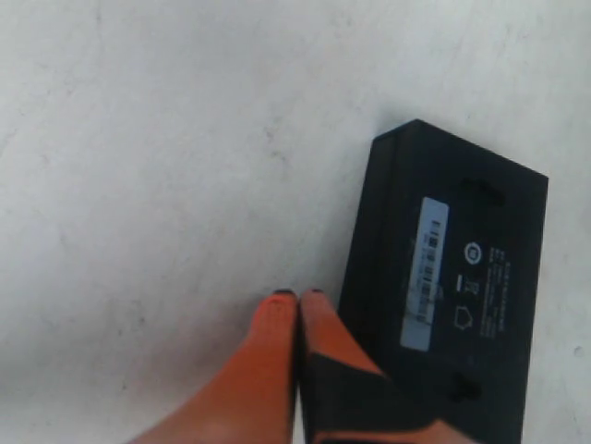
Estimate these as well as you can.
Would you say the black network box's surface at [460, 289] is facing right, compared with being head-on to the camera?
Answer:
yes
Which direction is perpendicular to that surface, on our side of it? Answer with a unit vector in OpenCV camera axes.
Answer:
(0.40, -0.09, -0.91)
